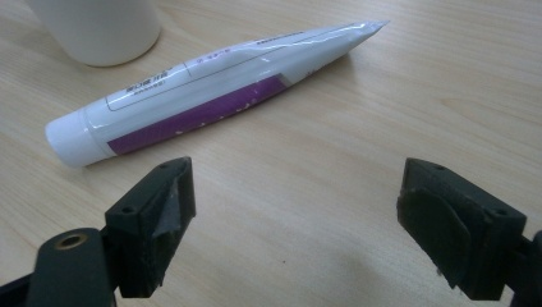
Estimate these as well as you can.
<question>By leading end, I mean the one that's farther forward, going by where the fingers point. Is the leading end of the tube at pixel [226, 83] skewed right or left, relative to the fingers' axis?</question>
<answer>right</answer>
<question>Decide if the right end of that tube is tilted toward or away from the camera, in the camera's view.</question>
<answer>away</answer>
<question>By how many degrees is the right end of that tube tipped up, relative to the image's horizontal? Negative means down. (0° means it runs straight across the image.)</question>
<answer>21</answer>
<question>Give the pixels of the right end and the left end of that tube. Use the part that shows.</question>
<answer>[386, 22] and [54, 150]</answer>
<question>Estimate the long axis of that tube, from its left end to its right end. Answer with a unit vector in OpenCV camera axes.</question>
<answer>(0.89, -0.41, 0.19)</answer>
